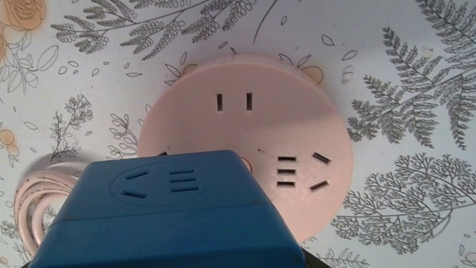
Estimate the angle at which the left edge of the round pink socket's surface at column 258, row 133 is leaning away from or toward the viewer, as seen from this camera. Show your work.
Normal (right, down, forward): x=-0.07, y=0.34, z=-0.94
Result: away by 1°

